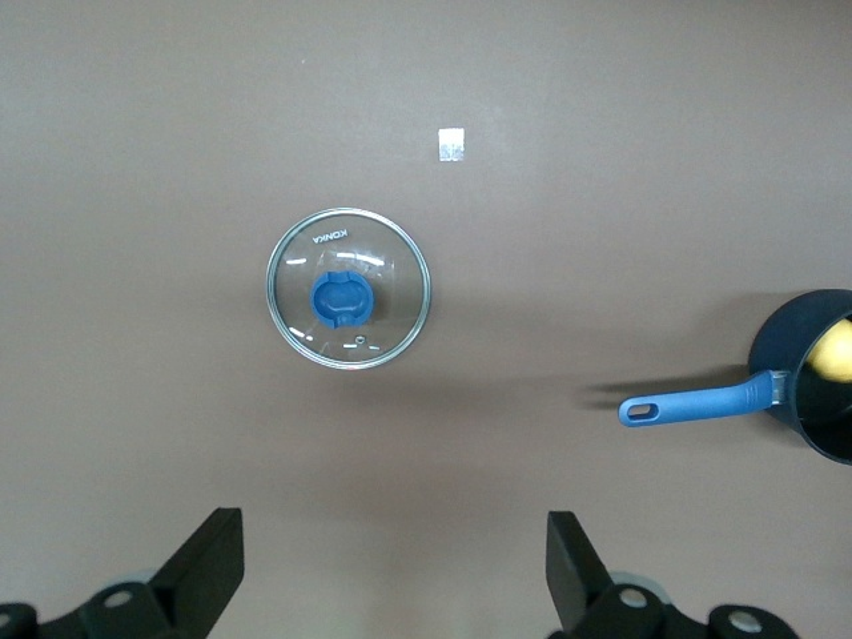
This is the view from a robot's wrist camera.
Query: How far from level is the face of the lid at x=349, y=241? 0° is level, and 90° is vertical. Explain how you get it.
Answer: Normal (right, down, forward): x=-0.01, y=0.23, z=-0.97
Up: x=-0.01, y=0.23, z=-0.97
Result: 0°.
